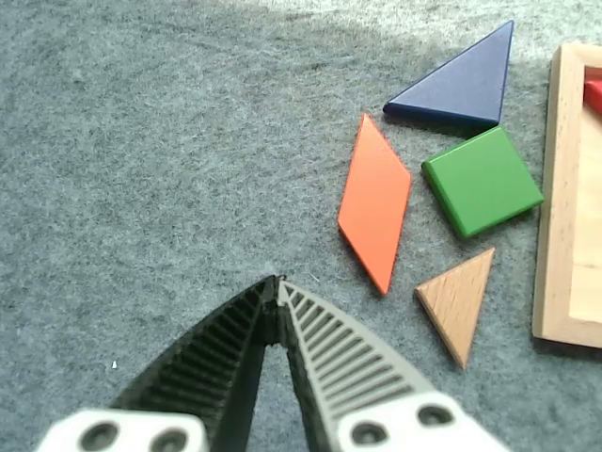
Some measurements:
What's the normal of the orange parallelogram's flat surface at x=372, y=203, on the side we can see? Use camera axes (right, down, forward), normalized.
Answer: (-0.09, -0.15, -0.98)
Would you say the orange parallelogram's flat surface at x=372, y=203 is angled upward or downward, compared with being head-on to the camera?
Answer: Up
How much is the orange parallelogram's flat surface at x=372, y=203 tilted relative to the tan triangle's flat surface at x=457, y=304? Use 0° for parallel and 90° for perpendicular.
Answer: 1 degree
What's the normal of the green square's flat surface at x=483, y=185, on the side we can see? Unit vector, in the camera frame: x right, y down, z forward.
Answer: (-0.07, -0.15, -0.99)
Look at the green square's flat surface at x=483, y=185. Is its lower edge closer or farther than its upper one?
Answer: Closer
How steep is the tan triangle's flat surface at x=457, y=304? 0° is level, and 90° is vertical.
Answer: 1 degree
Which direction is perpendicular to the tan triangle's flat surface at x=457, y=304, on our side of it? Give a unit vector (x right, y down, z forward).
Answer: (-0.06, -0.15, -0.99)
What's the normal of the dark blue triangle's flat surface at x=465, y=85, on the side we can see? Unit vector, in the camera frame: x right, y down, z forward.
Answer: (-0.07, -0.15, -0.99)
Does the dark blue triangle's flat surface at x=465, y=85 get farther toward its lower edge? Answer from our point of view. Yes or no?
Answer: No
